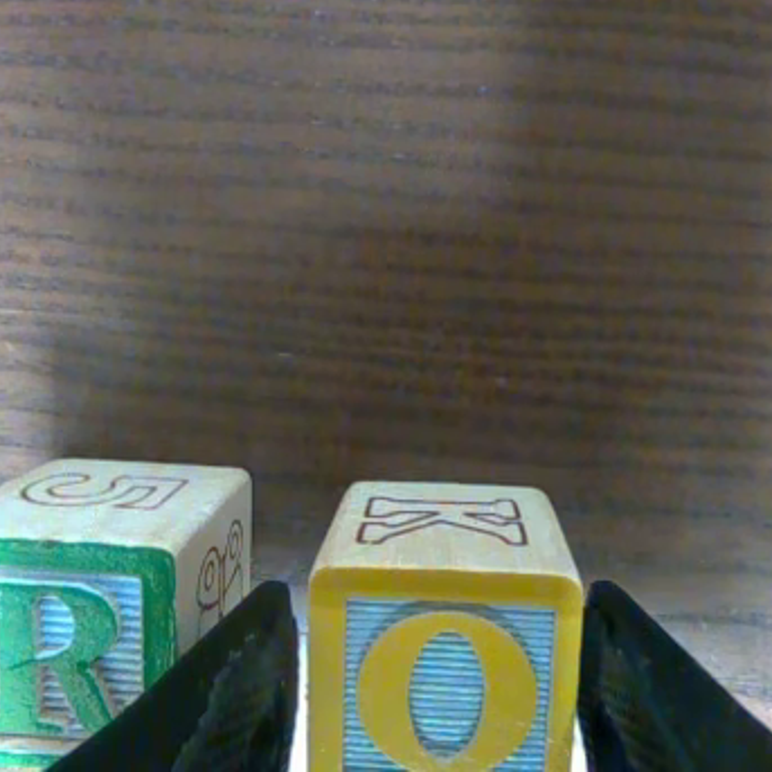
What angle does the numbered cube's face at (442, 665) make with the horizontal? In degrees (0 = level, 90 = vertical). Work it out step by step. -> Normal (right, down, forward): (-0.06, 0.13, -0.99)
Up: (-0.09, 0.17, -0.98)
Result: 3 degrees
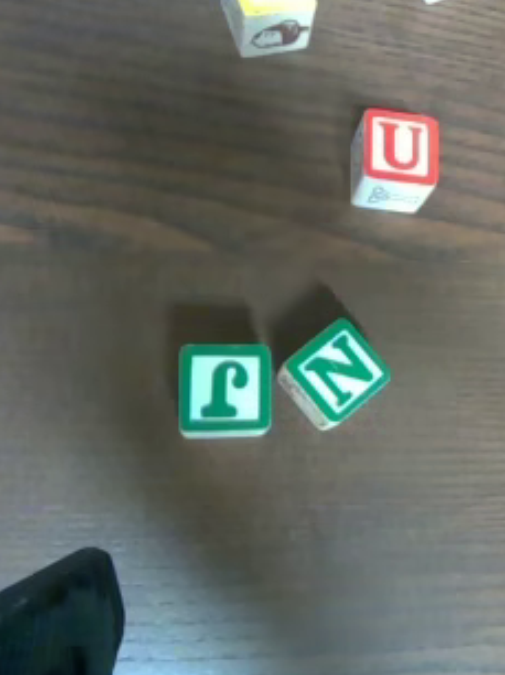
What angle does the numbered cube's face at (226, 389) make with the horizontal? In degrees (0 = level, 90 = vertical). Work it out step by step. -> Normal (right, down, forward): (0.03, -0.19, -0.98)
Up: (0.05, -0.20, -0.98)
Result: 1 degree
